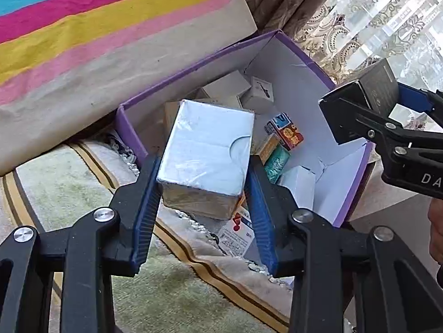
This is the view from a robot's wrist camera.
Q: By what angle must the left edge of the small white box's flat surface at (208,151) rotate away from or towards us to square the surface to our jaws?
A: Turn it away from us by 4 degrees.
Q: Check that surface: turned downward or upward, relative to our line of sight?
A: Up.
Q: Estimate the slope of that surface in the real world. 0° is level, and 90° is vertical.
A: 19 degrees.
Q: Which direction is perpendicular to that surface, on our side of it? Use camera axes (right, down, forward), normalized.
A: [0.14, -0.28, -0.95]
